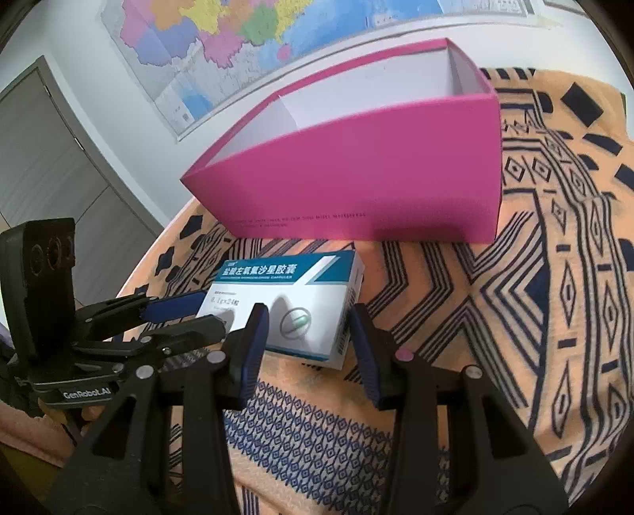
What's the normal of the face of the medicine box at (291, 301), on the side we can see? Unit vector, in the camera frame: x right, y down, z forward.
[-0.42, -0.55, -0.72]

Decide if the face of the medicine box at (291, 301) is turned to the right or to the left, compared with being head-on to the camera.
to the left

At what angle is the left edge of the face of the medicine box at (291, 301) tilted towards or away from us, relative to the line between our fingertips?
away from us by 27°

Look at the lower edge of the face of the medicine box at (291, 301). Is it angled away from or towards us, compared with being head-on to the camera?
towards us

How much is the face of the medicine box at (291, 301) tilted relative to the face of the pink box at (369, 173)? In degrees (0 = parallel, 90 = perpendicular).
89°

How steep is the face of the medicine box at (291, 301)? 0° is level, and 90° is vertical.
5°

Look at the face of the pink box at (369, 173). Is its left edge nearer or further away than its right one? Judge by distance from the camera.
further away

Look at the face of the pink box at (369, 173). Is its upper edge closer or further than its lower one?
closer

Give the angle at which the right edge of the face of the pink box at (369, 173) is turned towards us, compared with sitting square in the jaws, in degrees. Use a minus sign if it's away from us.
22

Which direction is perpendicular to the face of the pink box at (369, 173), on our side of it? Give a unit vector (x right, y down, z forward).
[-0.36, 0.82, -0.44]

